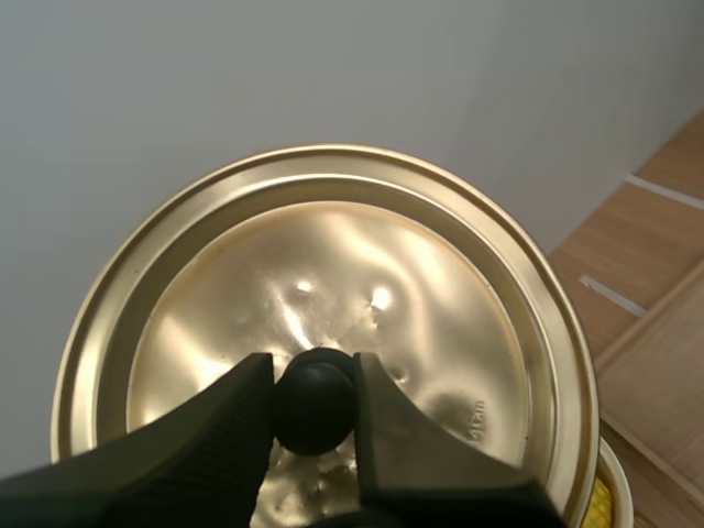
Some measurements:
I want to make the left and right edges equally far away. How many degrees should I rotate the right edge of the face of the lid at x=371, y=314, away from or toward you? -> 0 deg.
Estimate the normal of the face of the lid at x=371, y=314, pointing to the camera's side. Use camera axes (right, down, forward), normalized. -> x=-0.05, y=-0.17, z=-0.98
